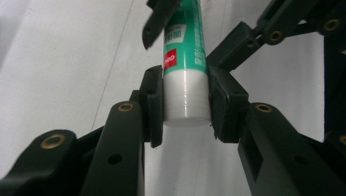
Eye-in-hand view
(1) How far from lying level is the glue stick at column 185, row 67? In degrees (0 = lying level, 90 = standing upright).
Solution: 3°
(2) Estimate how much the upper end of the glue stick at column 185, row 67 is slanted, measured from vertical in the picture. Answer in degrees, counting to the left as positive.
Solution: 0
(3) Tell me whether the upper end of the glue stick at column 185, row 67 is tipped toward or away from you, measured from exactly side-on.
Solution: away from me
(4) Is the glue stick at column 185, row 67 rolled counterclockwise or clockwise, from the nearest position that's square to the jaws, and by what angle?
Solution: clockwise by 2°
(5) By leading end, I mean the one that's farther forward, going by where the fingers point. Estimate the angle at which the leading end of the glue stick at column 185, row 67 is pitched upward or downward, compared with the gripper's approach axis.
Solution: upward by 56°
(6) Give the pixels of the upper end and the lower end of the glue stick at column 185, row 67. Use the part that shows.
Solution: column 185, row 0 and column 184, row 126
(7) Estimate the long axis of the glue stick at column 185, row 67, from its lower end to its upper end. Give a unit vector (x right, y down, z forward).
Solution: x=0.03, y=-0.96, z=0.28
